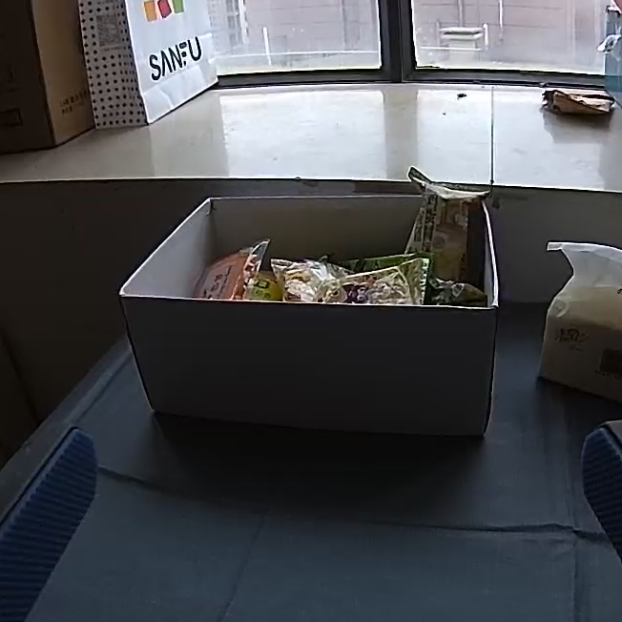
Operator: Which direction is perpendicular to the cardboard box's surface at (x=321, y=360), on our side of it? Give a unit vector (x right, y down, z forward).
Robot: [-0.21, 0.52, -0.83]
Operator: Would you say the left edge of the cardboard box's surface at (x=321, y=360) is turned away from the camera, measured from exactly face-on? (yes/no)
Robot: Yes
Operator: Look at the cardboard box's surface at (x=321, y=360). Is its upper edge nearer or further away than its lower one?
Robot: Nearer
